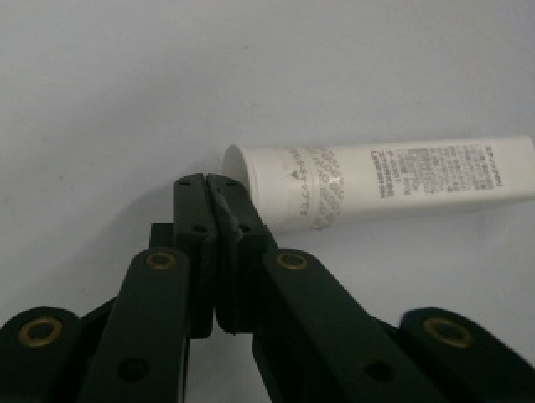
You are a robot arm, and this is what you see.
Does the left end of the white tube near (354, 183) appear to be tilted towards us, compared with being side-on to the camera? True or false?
True

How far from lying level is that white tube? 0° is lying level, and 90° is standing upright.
2°

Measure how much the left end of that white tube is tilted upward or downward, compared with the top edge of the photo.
4° down

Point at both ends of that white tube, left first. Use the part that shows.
(224, 192) and (534, 170)

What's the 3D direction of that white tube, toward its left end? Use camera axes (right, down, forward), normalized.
(-0.93, 0.07, -0.36)

